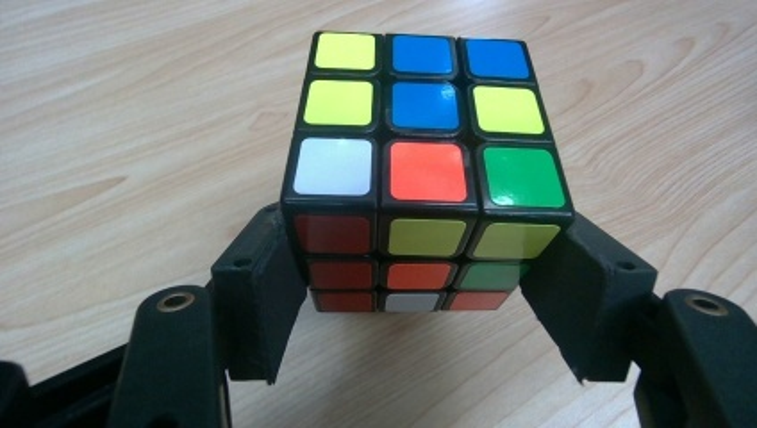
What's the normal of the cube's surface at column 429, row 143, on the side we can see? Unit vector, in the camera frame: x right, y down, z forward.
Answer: x=0.04, y=-0.47, z=-0.88
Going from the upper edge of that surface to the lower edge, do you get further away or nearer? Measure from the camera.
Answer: nearer
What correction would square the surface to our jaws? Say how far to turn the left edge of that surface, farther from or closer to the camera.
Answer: turn it 2° farther from the camera
